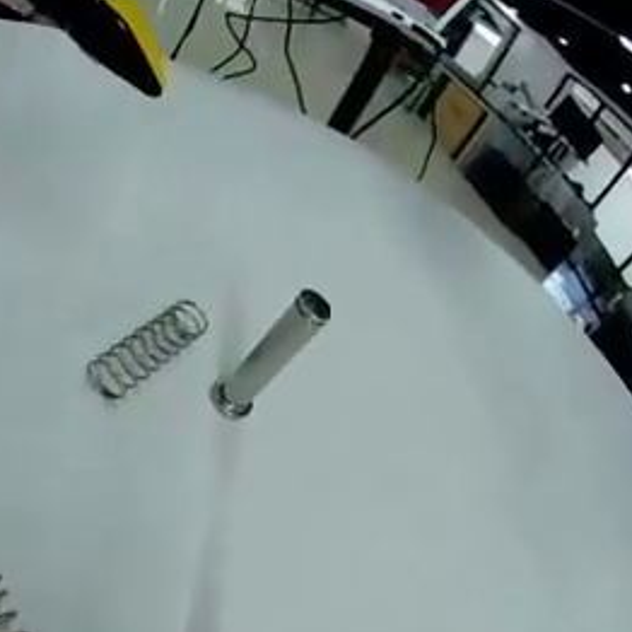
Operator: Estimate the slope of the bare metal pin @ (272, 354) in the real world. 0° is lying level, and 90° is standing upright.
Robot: 80 degrees
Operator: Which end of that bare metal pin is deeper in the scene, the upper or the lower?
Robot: the lower end
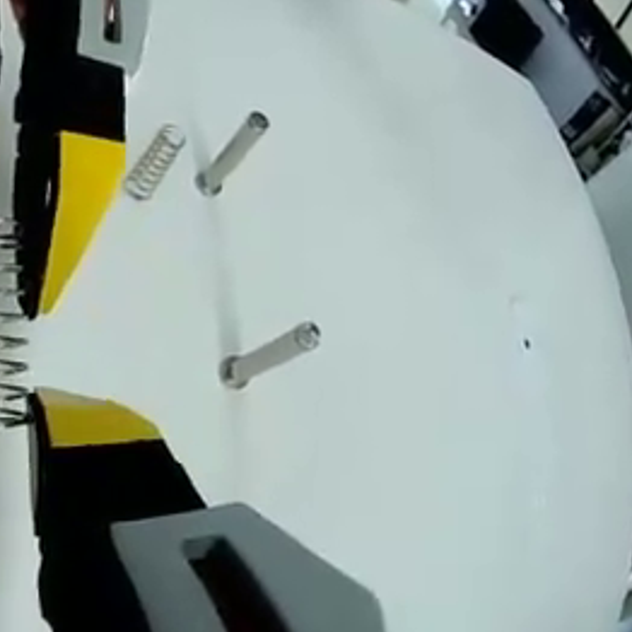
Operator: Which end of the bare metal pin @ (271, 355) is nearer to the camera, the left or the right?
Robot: the right end
